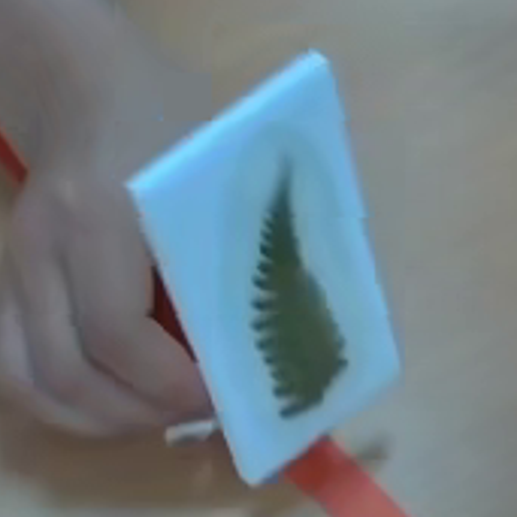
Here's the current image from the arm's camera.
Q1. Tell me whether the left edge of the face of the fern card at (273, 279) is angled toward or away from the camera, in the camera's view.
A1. toward

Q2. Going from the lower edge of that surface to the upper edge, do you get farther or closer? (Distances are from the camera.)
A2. closer

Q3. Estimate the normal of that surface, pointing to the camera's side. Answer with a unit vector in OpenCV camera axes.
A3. x=0.63, y=0.30, z=-0.72

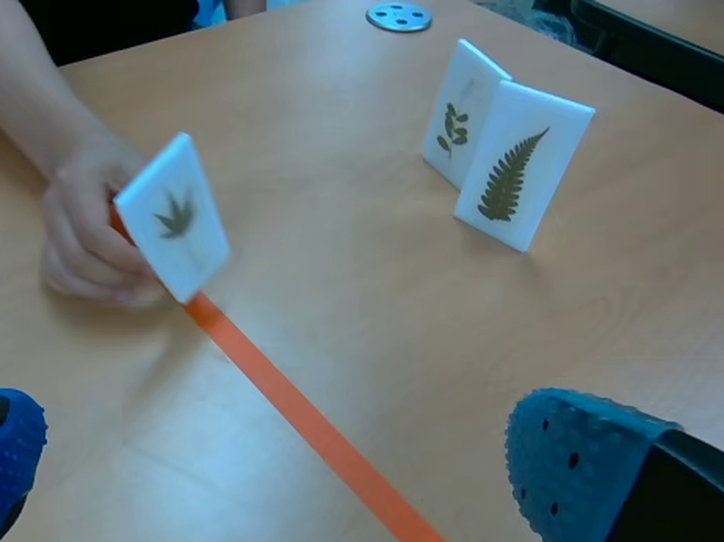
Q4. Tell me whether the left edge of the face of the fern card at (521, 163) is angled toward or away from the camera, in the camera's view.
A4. away

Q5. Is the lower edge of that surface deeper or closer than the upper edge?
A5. deeper

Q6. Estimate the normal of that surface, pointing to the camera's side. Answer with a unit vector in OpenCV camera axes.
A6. x=-0.53, y=0.40, z=-0.74

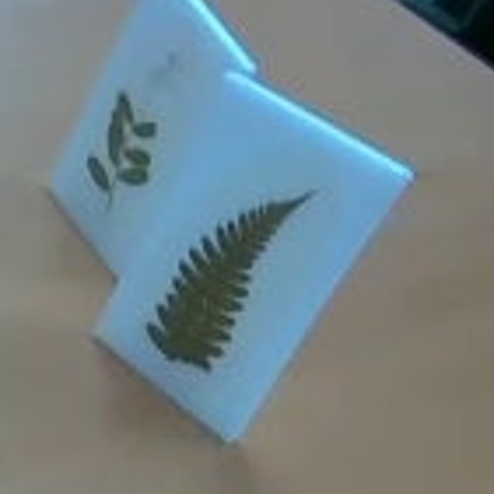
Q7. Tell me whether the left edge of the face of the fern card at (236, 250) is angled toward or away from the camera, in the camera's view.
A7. away

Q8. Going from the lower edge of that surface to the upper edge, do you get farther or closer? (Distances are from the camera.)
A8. closer

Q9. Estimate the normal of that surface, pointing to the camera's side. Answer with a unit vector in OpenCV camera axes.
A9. x=-0.44, y=0.23, z=-0.87

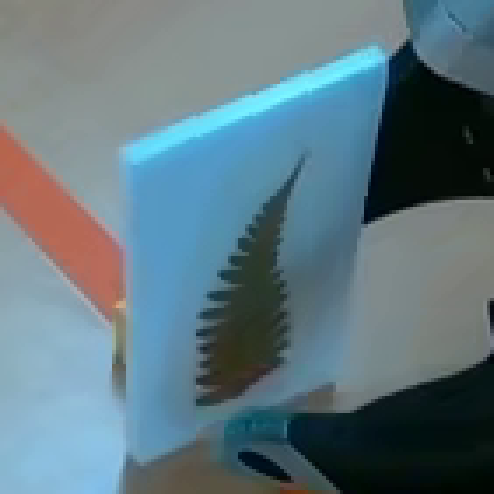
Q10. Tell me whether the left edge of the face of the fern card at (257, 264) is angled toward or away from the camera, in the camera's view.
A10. toward

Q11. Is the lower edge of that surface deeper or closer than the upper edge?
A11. deeper

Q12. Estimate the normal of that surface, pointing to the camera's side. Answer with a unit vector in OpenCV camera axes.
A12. x=0.47, y=0.66, z=-0.59

